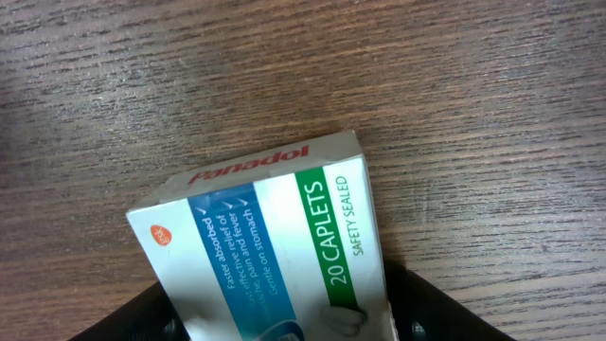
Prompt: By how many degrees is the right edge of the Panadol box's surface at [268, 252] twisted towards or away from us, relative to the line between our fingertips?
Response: 3 deg towards

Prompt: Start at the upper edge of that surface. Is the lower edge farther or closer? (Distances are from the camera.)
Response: farther

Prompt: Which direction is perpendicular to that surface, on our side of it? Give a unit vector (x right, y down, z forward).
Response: (-0.05, 0.31, -0.95)

